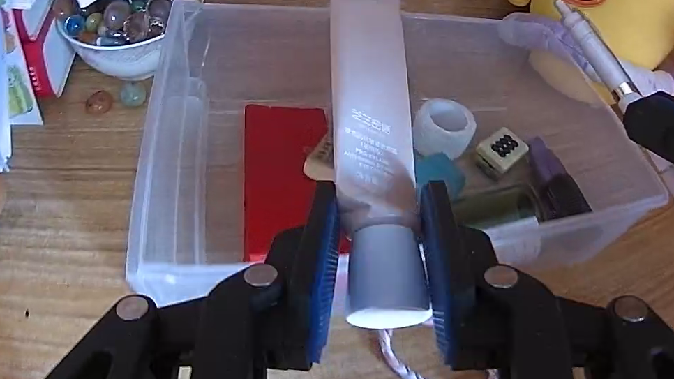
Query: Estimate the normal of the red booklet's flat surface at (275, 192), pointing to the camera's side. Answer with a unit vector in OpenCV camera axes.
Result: x=0.07, y=-0.76, z=-0.65
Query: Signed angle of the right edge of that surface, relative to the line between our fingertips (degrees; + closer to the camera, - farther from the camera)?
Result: -7
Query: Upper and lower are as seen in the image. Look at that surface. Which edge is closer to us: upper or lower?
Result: The lower edge.
